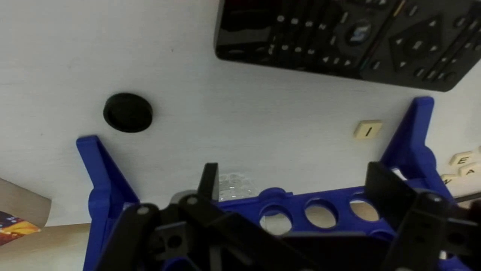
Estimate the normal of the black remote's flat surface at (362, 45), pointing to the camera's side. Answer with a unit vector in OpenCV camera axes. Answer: [0.09, 0.74, -0.67]
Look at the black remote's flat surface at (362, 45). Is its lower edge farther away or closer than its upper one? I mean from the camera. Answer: Farther away
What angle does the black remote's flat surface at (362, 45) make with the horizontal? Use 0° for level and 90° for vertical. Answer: 2°
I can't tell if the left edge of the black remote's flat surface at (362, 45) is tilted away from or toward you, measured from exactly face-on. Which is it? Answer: Toward
